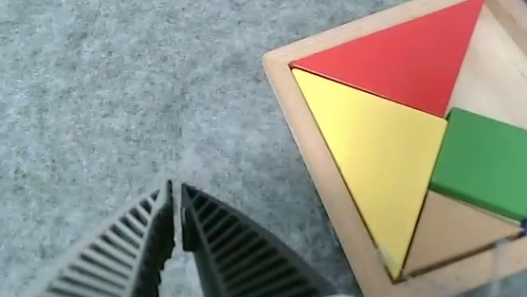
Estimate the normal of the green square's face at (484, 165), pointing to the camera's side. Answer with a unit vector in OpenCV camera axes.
(-0.05, -0.35, -0.94)
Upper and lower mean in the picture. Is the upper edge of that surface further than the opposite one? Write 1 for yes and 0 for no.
1
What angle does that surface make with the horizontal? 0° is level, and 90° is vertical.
1°.
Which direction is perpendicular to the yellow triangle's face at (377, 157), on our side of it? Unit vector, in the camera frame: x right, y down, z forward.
(-0.05, -0.35, -0.94)
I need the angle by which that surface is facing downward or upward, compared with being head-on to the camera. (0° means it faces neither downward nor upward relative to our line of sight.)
20° up.
